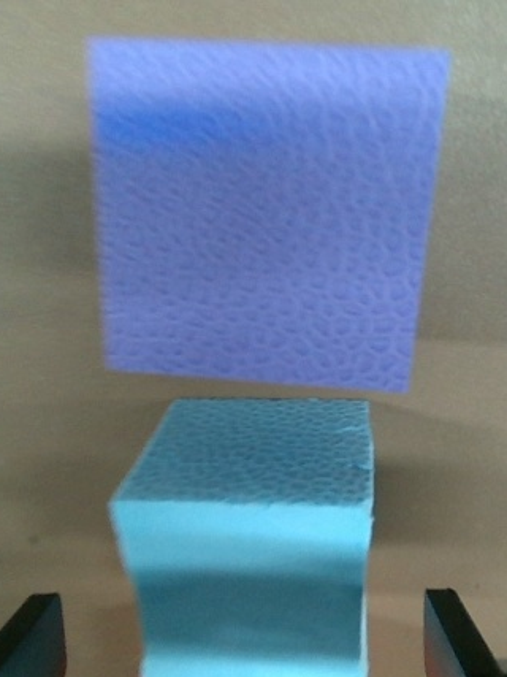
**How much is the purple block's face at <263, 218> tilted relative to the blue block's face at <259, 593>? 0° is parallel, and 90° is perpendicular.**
1°

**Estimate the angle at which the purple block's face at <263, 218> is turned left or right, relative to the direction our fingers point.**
Left by 7°

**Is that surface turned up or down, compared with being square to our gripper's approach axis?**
Down

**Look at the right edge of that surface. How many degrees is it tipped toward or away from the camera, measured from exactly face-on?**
Toward by 8°

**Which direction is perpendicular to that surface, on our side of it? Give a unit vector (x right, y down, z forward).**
(-0.15, 0.28, -0.95)

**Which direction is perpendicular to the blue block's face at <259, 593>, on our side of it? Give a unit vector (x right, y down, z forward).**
(-0.17, 0.29, -0.94)

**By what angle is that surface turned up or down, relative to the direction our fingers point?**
Down by 14°

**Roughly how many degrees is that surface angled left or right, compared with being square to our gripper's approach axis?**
Left by 8°

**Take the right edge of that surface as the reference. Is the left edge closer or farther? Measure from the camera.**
Farther

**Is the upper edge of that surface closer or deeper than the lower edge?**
Closer

